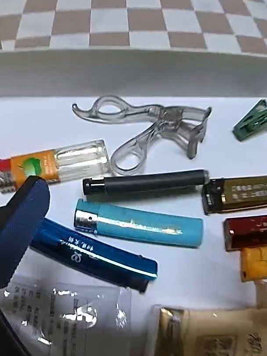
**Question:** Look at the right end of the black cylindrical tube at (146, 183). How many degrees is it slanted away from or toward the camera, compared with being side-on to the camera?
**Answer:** Away by 8°.

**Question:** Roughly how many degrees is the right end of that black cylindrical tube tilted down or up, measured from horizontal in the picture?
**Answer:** Up by 6°.

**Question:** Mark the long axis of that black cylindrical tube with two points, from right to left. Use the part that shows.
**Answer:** (209, 175) and (82, 188)

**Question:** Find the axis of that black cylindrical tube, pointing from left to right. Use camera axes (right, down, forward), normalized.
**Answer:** x=0.99, y=-0.09, z=0.09

